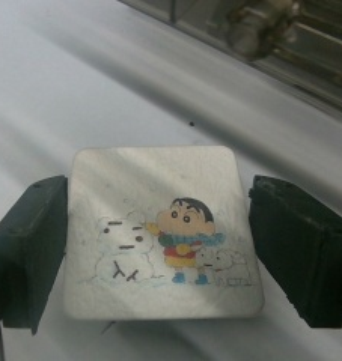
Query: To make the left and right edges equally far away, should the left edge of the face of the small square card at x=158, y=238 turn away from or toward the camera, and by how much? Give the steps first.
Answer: Normal (right, down, forward): (0.09, -0.45, -0.89)
Result: turn it away from the camera by 4 degrees
